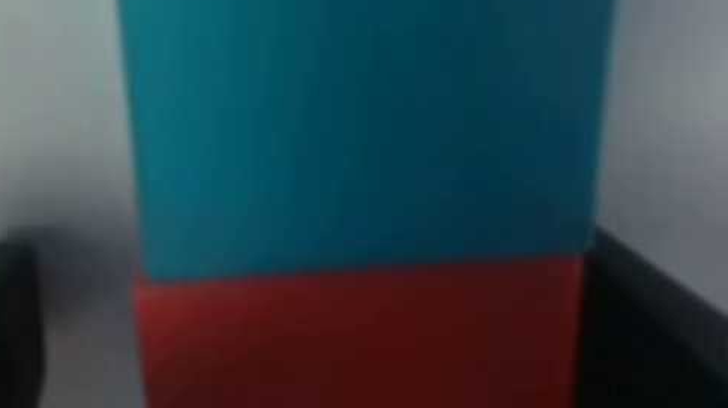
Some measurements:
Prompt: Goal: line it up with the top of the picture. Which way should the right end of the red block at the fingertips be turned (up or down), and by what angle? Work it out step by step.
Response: Ends: right 591,334; left 134,342
Result: Turn it down by 1 deg.

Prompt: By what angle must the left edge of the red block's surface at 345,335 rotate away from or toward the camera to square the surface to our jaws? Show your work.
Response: Normal (right, down, forward): (0.15, 0.54, -0.83)
Line between the fingertips: (0.99, -0.01, 0.16)
Result: 0 deg.

